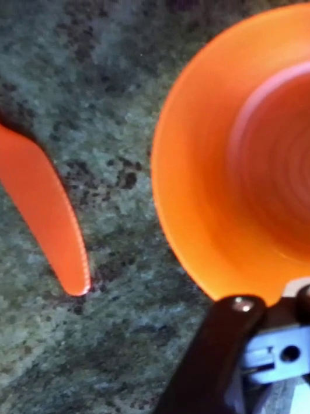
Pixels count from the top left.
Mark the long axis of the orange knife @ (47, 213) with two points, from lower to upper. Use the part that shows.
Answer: (86, 293) and (5, 125)
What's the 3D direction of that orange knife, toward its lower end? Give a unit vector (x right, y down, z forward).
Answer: [0.34, 0.94, 0.10]
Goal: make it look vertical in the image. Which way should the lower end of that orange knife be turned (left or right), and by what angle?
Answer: turn it 26 degrees left
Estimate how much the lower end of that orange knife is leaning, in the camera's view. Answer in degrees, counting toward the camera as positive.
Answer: -3
